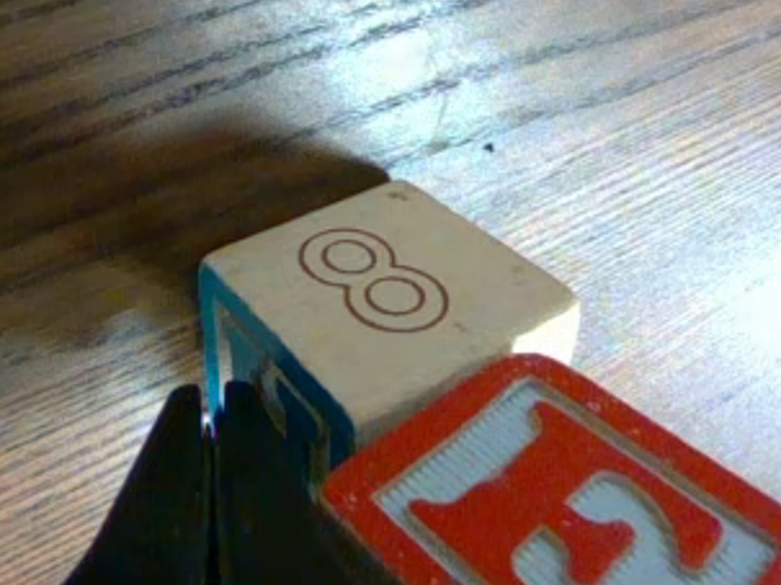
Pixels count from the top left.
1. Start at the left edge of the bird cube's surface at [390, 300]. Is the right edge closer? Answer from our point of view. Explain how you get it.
Normal (right, down, forward): (0.10, -0.73, -0.67)
Result: No.
